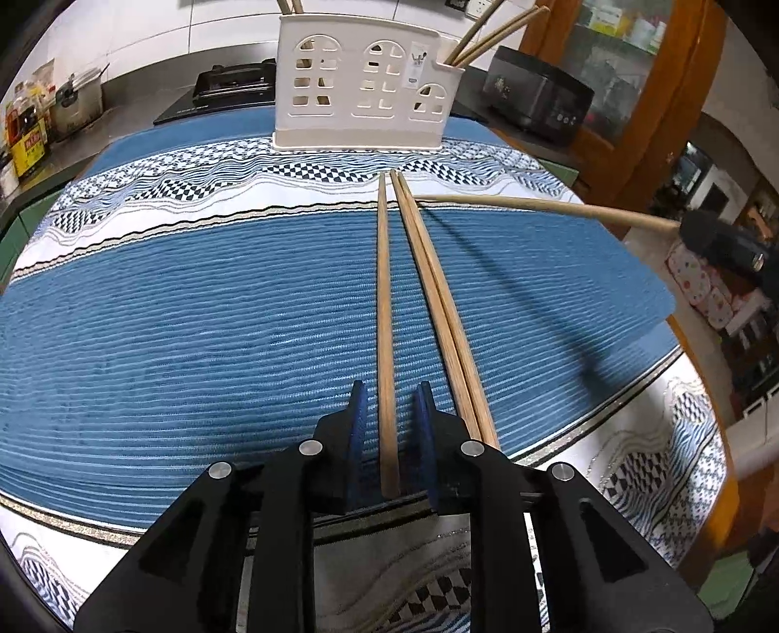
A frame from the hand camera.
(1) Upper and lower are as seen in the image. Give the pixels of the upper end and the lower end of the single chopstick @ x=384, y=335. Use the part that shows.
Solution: x=381, y=173 and x=389, y=497
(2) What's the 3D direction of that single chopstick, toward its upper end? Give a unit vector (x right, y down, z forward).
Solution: [-0.03, -0.81, 0.58]
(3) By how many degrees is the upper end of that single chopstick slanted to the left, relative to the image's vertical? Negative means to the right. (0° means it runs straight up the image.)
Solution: 1
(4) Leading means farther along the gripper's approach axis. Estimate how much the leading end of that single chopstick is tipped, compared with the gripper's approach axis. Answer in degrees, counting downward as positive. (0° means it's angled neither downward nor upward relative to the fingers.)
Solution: -39
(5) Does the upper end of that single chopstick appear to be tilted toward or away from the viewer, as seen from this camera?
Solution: Away.
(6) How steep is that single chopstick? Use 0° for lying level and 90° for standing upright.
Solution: 0 deg.
